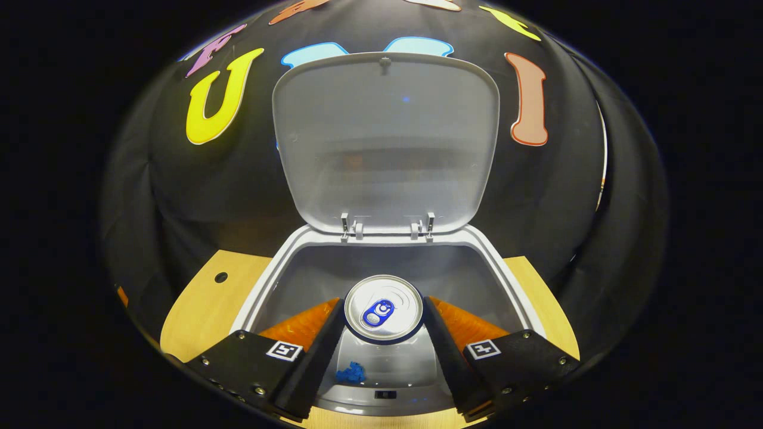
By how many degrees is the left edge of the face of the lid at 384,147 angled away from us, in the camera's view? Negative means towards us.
2
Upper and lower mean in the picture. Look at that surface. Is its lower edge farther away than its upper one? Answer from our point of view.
yes
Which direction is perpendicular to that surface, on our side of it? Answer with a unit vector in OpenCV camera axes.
[-0.04, 0.53, -0.84]
